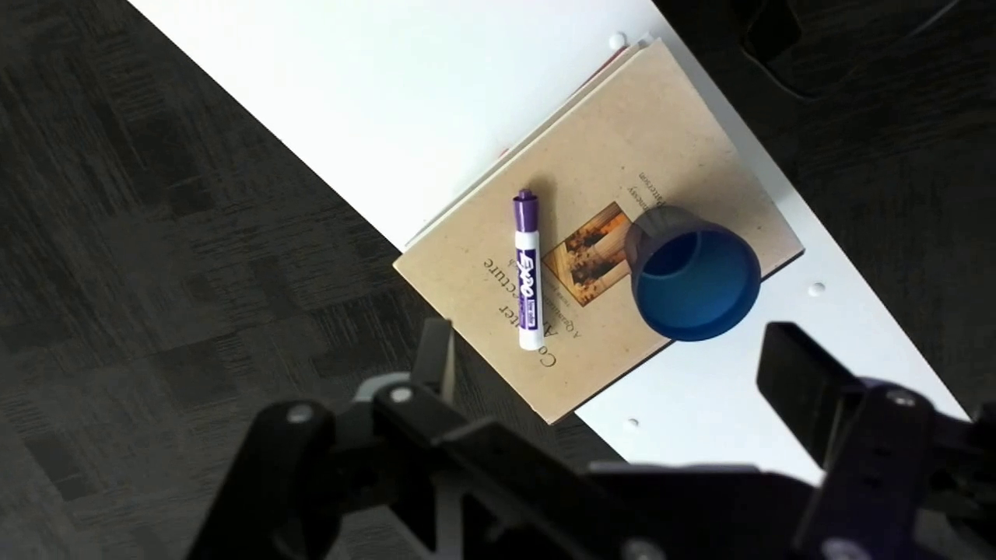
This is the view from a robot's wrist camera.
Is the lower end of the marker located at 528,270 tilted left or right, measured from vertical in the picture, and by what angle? 2 deg right
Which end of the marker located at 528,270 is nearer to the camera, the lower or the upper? upper
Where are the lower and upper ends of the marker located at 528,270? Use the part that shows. 532,351 and 525,189
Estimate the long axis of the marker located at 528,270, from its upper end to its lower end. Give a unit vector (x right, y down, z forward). x=0.06, y=0.94, z=0.35
